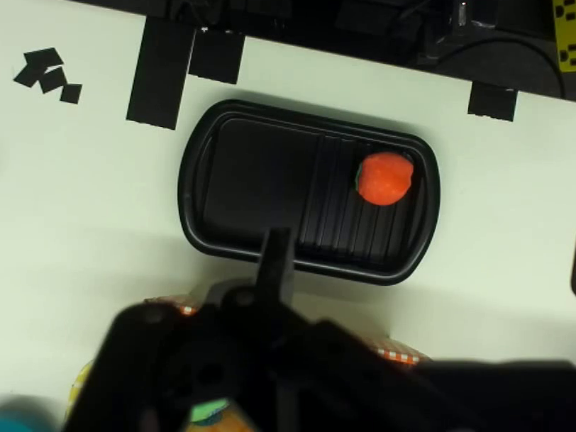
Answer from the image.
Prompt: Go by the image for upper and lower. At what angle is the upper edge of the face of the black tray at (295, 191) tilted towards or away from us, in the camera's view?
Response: 5° towards.

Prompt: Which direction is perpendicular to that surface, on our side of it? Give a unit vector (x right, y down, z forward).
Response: (-0.05, 0.14, -0.99)

